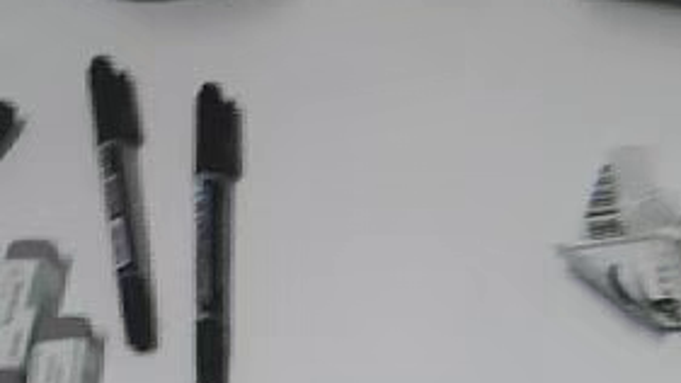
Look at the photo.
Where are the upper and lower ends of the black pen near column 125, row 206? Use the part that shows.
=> column 109, row 57 and column 140, row 350
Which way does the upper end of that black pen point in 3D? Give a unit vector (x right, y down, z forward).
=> [-0.14, -0.70, 0.70]
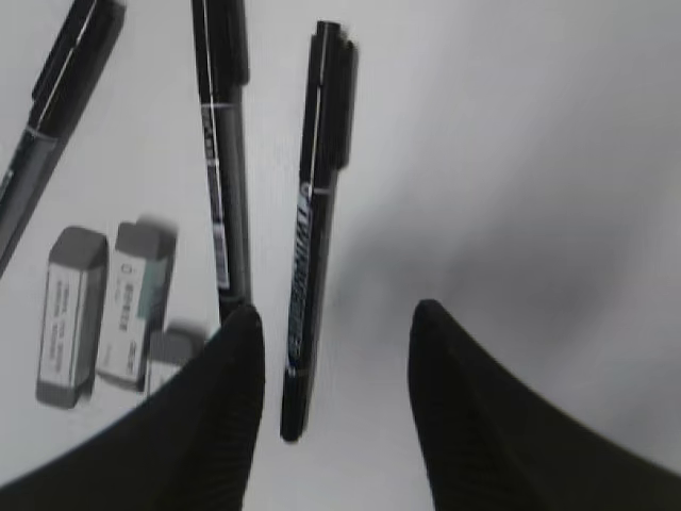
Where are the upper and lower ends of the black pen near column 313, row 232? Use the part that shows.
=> column 334, row 22 and column 291, row 441
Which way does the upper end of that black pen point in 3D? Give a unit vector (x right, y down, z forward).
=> [0.11, -0.95, -0.28]
